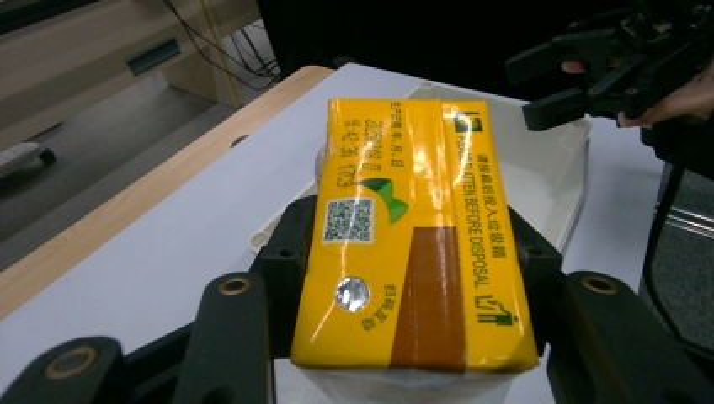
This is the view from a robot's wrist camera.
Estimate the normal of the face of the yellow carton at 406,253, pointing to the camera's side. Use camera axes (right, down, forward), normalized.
[-0.03, -0.51, -0.86]

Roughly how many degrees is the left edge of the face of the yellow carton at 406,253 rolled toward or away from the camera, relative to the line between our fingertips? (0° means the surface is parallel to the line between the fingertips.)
away by 2°

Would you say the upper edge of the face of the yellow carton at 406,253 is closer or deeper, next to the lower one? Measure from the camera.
deeper

